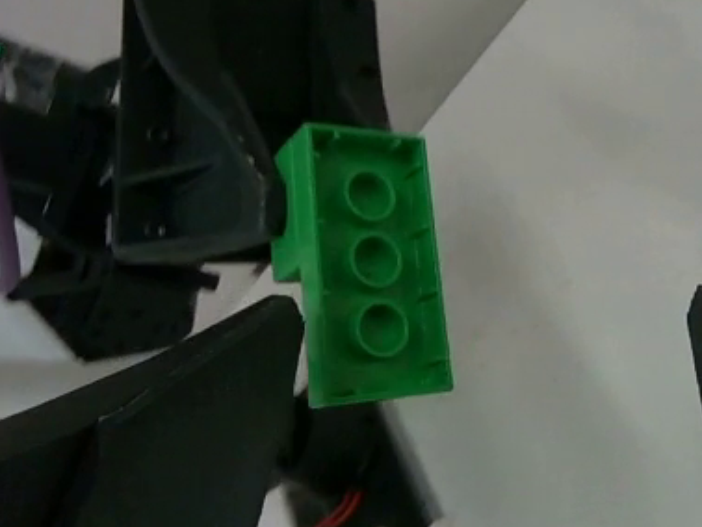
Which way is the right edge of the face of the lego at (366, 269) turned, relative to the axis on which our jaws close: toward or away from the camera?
away from the camera

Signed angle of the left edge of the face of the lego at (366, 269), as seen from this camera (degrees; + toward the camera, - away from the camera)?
23

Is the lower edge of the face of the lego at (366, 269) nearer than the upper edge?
yes

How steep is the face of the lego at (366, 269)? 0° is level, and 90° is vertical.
74 degrees

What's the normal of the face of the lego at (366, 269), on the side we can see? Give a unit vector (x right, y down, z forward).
(0.36, -0.26, -0.89)

